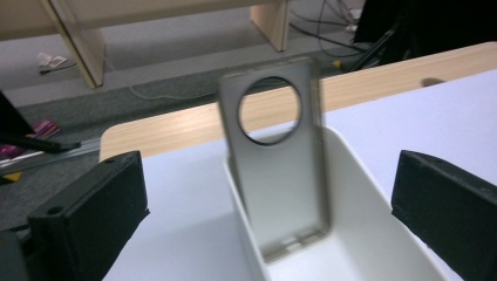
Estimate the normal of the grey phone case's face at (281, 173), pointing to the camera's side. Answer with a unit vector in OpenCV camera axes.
(0.35, 0.27, -0.89)
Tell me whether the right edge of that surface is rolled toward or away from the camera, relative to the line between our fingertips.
away
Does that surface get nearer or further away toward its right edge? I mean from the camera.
further away
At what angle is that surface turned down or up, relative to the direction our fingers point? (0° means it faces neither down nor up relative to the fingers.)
up by 1°
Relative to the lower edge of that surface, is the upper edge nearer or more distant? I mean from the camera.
nearer
